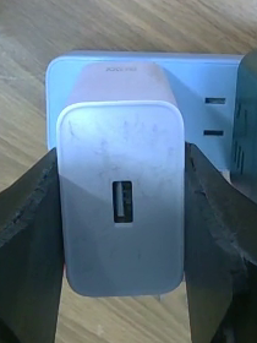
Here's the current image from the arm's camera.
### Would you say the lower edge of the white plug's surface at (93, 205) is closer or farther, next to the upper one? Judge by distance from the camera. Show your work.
Normal (right, down, forward): (0.01, 0.32, -0.95)
Result: farther

